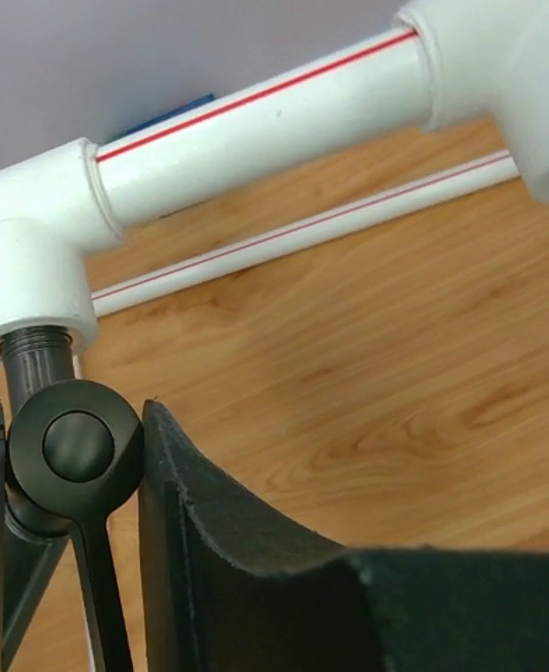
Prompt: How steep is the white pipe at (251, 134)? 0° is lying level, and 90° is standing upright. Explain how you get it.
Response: Ends: right (424, 64); left (105, 193)
Axis, left to right (right, down, forward): x=0.95, y=-0.30, z=-0.03
Up: x=-0.11, y=-0.38, z=-0.92
Result: 2°

